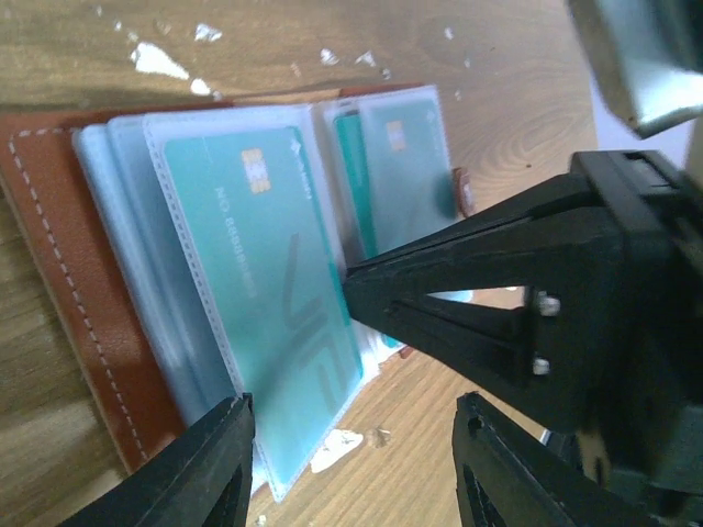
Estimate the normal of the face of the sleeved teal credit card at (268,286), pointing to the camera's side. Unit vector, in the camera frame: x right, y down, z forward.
x=0.84, y=-0.09, z=-0.53
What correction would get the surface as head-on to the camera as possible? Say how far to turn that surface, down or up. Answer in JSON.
{"turn": "down", "degrees": 5}
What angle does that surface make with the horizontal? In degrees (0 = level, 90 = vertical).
9°
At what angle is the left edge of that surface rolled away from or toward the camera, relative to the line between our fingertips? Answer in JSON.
{"direction": "toward", "degrees": 58}
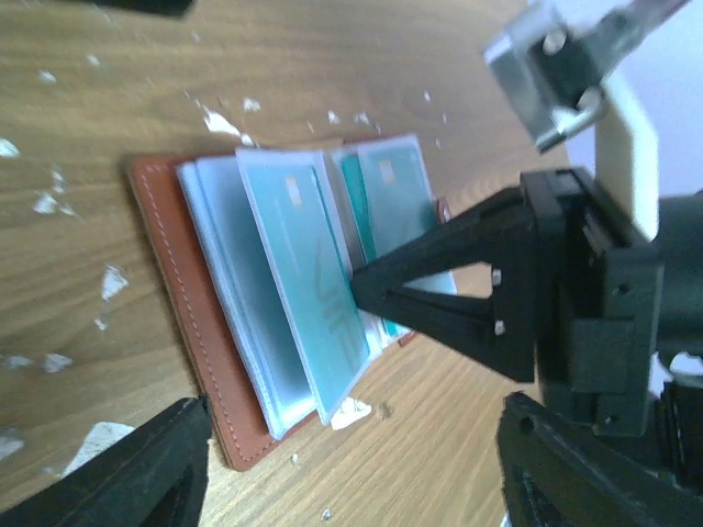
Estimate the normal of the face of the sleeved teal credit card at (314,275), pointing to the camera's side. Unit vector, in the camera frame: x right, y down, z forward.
x=0.88, y=-0.21, z=-0.43
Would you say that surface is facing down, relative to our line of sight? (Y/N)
N
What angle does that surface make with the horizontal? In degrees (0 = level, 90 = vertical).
15°
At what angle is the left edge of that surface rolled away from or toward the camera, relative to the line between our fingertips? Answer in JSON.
{"direction": "toward", "degrees": 62}
